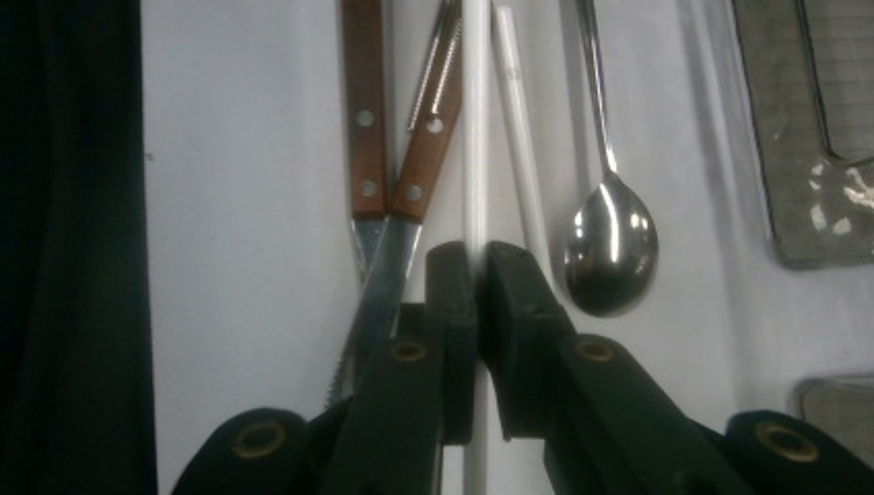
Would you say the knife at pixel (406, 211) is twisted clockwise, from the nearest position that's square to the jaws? Yes
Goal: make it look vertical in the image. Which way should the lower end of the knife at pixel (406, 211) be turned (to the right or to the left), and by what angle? Turn it to the right by 17°
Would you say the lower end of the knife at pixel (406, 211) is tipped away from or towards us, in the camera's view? Towards us
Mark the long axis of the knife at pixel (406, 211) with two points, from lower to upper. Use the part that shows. (345, 407) and (470, 5)
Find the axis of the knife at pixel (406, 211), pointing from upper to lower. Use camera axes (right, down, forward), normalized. [-0.28, 0.95, -0.13]
